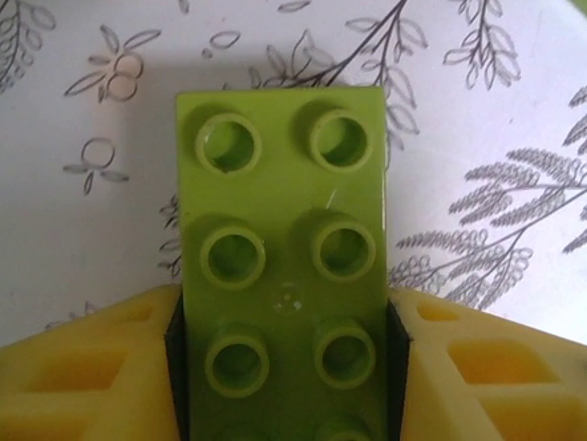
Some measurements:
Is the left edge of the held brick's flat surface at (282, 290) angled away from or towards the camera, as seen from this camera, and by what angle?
3 deg towards
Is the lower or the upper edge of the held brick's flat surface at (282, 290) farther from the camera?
Lower
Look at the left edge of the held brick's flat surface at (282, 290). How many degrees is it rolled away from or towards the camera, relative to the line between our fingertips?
3 deg towards
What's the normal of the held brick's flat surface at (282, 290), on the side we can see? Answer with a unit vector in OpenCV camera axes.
(0.08, 0.22, -0.97)
